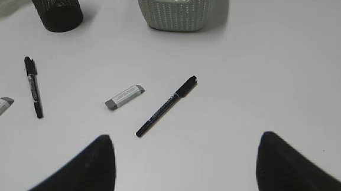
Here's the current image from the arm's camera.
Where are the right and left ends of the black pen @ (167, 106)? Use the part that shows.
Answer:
(196, 77) and (136, 135)
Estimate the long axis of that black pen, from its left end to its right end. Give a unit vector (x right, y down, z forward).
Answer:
x=0.65, y=-0.62, z=0.45
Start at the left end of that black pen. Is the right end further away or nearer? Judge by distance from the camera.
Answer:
further away
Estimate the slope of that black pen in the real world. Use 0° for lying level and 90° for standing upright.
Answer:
0 degrees
